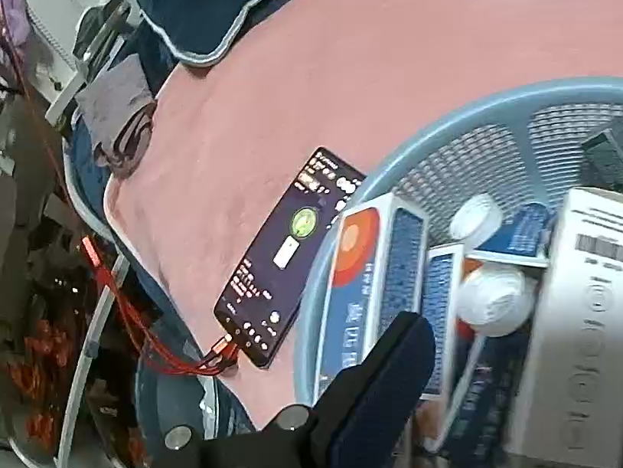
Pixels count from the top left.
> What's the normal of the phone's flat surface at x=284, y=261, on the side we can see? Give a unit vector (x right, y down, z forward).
x=-0.52, y=-0.36, z=-0.77
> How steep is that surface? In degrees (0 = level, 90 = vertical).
5°
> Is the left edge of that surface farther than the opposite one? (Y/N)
Y
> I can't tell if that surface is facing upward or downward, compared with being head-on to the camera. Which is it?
upward
